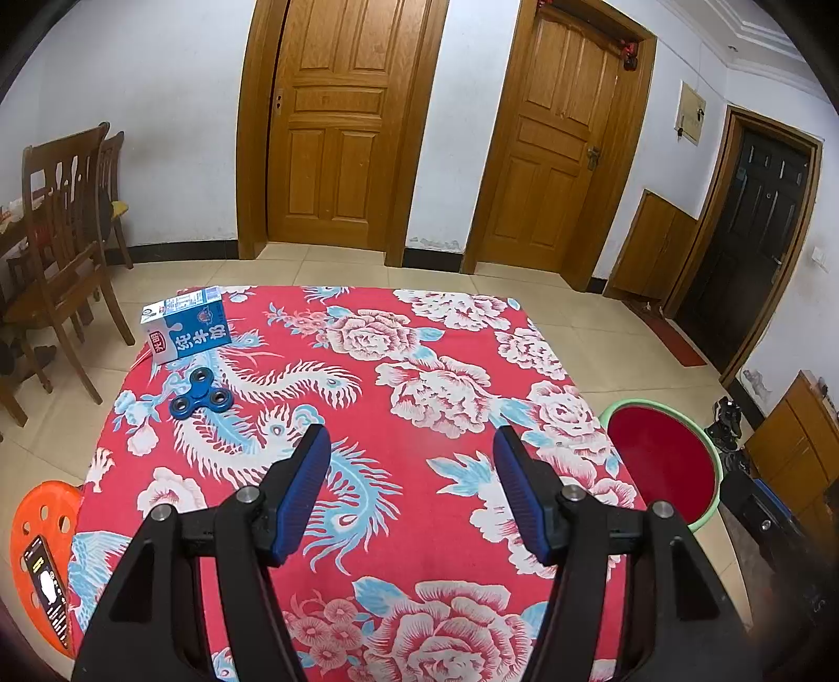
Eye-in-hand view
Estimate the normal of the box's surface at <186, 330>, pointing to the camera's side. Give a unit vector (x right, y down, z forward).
x=0.59, y=0.54, z=-0.60
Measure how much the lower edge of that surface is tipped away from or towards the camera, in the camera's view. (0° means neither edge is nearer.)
away by 31 degrees
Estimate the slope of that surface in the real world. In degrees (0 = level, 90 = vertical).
88 degrees
